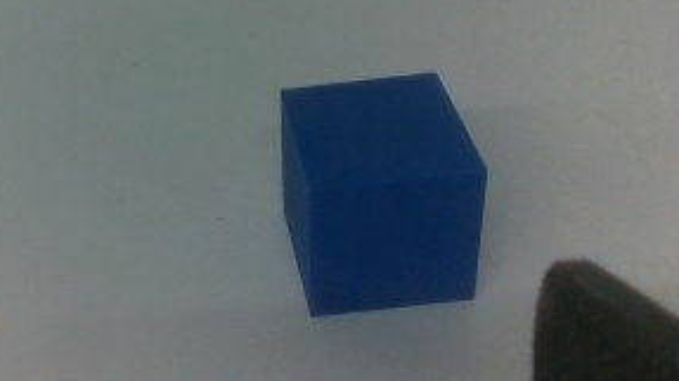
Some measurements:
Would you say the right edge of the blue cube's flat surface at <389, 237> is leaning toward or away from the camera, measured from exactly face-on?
Away.
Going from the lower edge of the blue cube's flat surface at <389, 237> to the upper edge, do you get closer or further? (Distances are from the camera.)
Closer.
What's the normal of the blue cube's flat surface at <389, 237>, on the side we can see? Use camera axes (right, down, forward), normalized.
[0.18, 0.68, -0.71]
